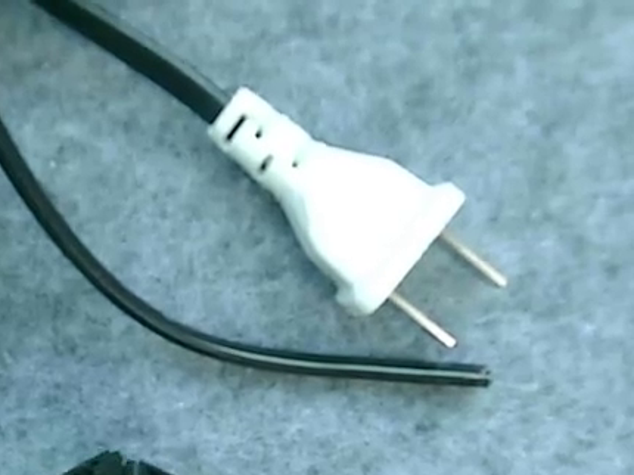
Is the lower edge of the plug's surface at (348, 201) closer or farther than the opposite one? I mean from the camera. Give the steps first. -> Normal (right, down, forward): x=0.06, y=-0.20, z=-0.98
Result: Closer
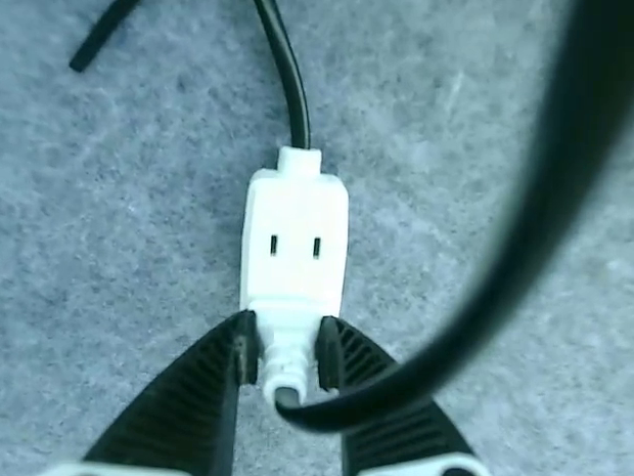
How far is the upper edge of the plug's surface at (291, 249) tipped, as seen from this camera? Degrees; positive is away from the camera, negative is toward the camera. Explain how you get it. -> Normal (right, down, forward): x=0.04, y=0.27, z=-0.96
Result: -17
